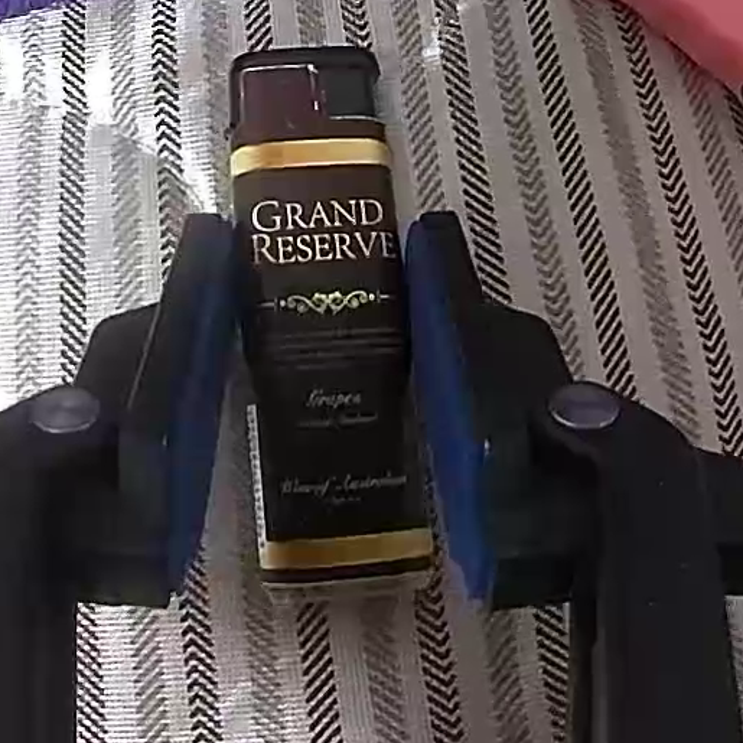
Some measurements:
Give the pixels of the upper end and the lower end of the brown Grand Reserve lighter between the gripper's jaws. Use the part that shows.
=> (298, 46) and (350, 581)
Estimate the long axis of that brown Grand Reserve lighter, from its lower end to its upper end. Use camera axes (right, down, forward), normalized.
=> (-0.11, -0.99, 0.09)
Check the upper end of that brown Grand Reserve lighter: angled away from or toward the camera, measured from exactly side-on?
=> Away
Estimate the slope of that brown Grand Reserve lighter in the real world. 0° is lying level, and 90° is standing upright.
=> 1°
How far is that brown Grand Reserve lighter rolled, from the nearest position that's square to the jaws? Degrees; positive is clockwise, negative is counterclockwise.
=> -7
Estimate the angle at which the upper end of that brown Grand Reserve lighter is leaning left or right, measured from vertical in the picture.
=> 6° left
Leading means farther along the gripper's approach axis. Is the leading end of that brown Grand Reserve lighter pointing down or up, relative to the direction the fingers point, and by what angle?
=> 46° up
